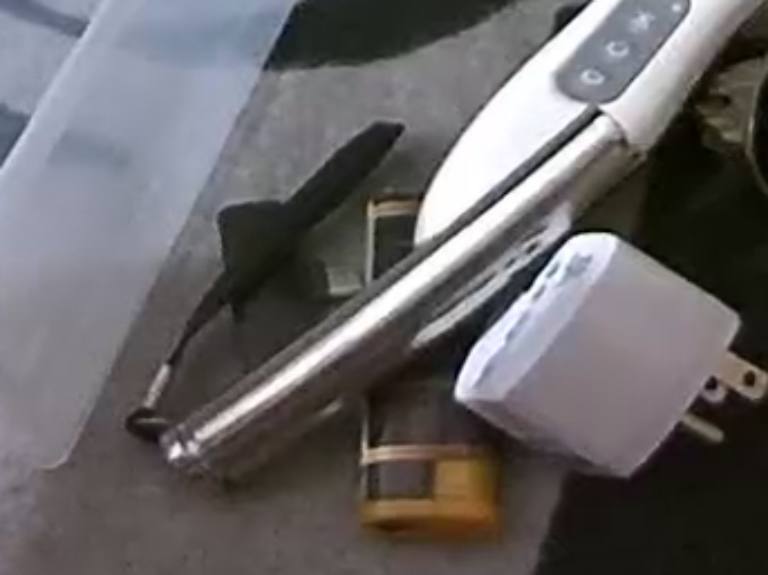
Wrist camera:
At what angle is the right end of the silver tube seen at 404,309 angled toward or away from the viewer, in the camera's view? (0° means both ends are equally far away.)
4 degrees toward
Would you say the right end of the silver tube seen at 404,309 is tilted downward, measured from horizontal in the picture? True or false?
False
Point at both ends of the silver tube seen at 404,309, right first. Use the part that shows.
617,127 and 181,475
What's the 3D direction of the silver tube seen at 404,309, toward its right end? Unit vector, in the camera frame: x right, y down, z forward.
(0.75, -0.66, -0.07)
